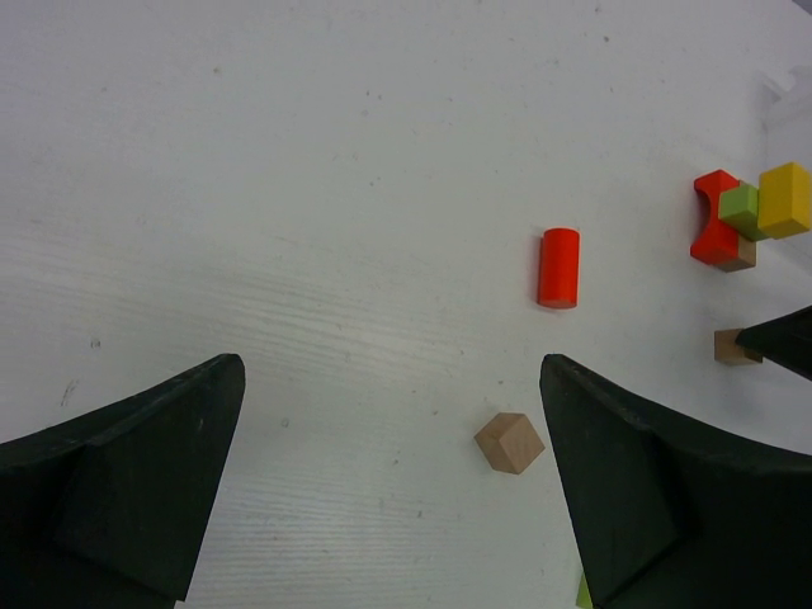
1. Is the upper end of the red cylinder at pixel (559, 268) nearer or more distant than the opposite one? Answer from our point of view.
More distant.
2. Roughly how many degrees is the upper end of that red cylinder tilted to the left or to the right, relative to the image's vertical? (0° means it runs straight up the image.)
2° right.
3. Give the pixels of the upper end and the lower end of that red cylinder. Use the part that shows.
(560, 227) and (558, 309)
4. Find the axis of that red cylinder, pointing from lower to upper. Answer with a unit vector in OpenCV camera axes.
x=0.10, y=-0.97, z=0.23
